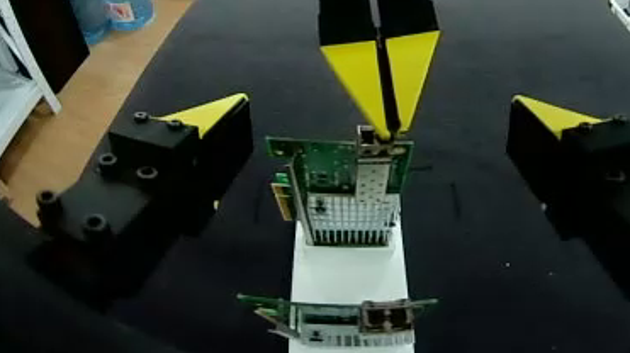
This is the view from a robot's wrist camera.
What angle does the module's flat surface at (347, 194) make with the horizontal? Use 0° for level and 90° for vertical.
86°
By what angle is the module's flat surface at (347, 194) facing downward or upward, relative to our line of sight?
59° down
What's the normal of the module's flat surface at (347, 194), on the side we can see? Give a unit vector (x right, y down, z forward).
[-0.10, 0.83, -0.56]
